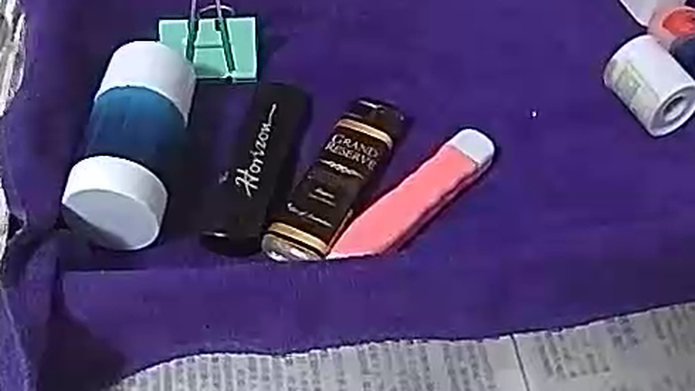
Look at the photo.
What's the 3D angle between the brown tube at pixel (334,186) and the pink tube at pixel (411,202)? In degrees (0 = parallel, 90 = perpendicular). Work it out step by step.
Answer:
Ends: lower (282,268); upper (386,102)
Axis, upper to lower (right, down, forward): x=-0.43, y=0.70, z=-0.58
Other ends: right (489,138); left (333,265)
Other axis, left to right: x=0.72, y=-0.55, z=0.43
Result: 21°
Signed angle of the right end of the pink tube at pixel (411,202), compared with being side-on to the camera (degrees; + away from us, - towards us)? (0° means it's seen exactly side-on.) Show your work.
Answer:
Ends: right (489,138); left (333,265)
Axis, left to right (right, down, forward): x=0.72, y=-0.55, z=0.43
Result: 29
